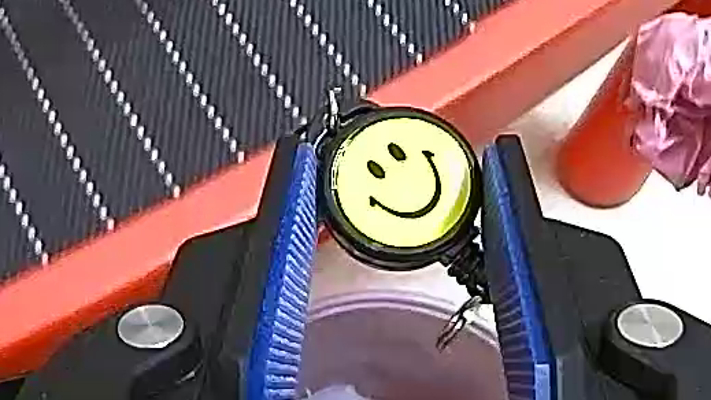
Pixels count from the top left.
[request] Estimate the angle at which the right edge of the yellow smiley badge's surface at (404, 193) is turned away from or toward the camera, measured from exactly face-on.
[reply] Away from the camera by 7°
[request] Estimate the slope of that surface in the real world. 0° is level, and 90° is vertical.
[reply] 12°
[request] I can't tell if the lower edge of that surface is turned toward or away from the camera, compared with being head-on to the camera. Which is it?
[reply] Toward the camera
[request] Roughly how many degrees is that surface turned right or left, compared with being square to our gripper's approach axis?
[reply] Right by 8°
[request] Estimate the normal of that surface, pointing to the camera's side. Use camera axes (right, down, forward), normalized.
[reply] (0.07, -0.20, -0.98)
